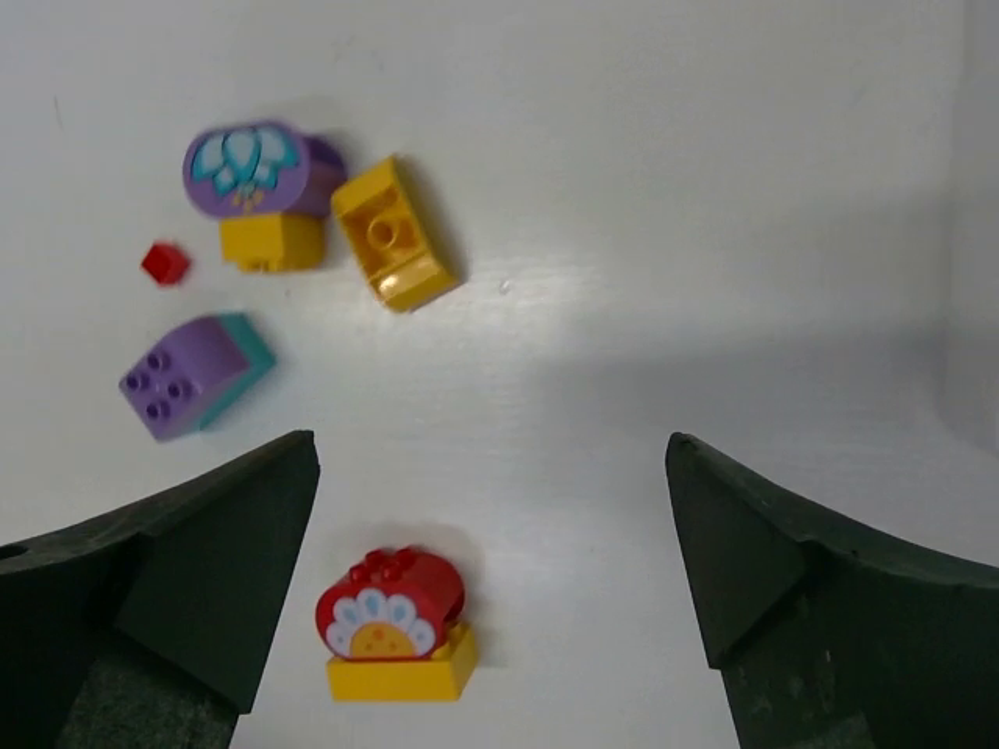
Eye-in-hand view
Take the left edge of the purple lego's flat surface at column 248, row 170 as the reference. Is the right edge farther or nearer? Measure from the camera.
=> nearer
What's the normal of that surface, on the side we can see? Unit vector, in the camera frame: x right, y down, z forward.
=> (-0.26, 0.14, -0.96)
